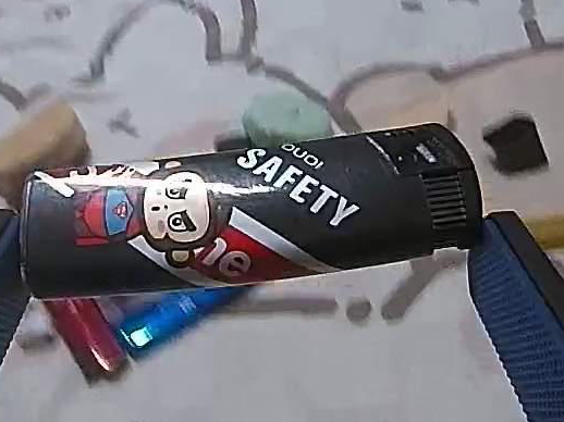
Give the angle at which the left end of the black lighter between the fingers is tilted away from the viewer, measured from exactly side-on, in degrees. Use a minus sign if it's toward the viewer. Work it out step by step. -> Ends: left (19, 242); right (477, 177)
Axis, right to left (right, down, forward): [-0.99, 0.15, -0.06]
Result: -1
